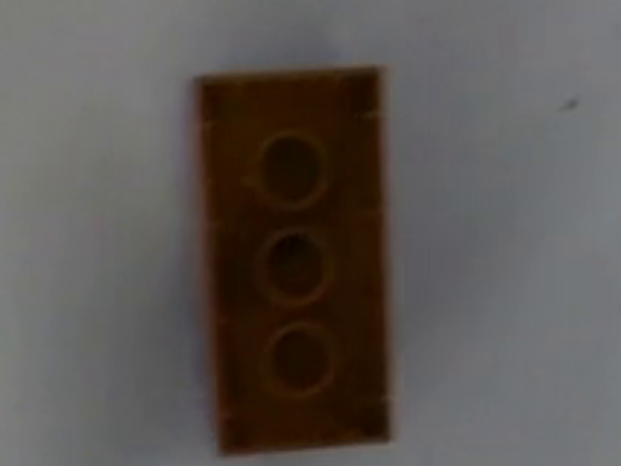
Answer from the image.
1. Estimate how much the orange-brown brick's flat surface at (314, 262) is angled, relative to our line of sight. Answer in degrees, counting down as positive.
3
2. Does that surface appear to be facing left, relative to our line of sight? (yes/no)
no
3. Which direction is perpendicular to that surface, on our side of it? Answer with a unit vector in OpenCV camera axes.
(0.19, 0.03, -0.98)
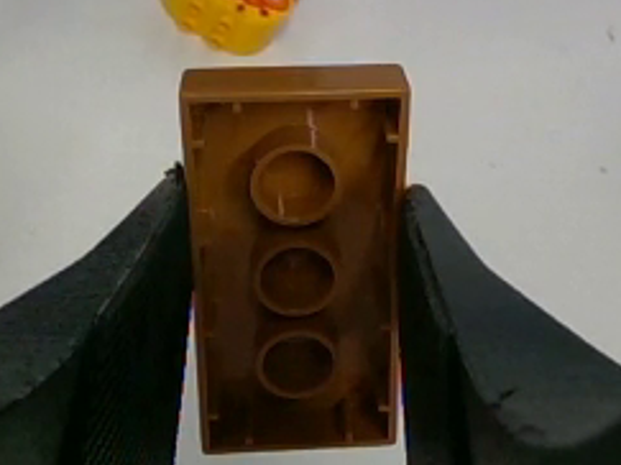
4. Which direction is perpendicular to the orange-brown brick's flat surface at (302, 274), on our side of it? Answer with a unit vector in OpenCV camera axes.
(0.04, 0.51, -0.86)
